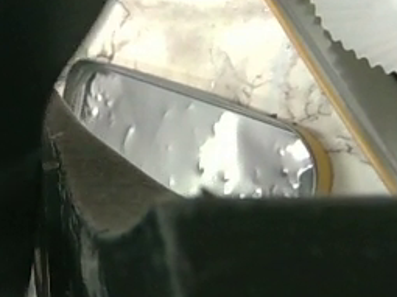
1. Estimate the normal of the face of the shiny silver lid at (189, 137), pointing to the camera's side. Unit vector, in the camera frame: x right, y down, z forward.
(-0.70, -0.01, -0.71)
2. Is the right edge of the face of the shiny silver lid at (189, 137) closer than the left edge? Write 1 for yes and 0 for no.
1
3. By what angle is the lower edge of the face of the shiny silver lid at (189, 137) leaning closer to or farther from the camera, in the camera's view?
closer to the camera by 1°
